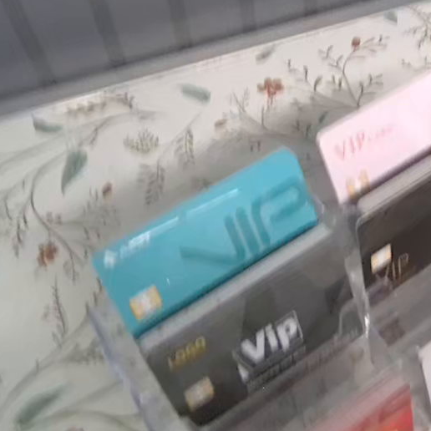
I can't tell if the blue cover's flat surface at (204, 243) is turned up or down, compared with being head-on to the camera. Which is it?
Down
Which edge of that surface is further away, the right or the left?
The right edge
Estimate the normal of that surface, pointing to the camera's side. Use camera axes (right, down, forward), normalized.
(0.28, 0.25, -0.93)
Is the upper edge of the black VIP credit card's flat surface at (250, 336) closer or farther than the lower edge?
Closer
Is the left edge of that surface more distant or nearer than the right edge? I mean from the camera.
Nearer
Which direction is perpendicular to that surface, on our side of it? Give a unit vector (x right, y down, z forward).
(0.32, 0.39, -0.86)
